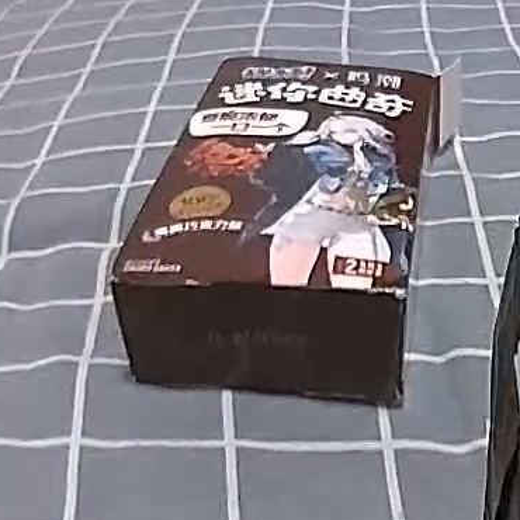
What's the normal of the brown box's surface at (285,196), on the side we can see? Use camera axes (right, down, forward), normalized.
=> [-0.06, -0.79, -0.62]
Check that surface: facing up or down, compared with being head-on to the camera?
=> Up
